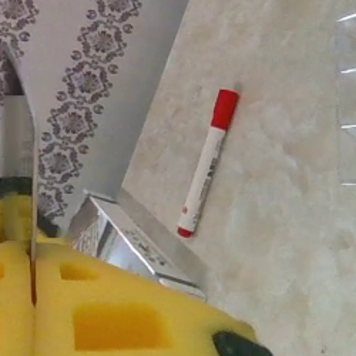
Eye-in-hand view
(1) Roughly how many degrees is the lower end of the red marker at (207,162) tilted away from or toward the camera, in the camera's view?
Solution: 0 degrees
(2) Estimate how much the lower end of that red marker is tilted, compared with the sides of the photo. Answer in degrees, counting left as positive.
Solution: 18
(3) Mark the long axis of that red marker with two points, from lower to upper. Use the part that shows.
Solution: (182,237) and (231,89)
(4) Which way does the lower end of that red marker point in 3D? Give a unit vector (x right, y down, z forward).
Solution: x=-0.33, y=0.94, z=0.04
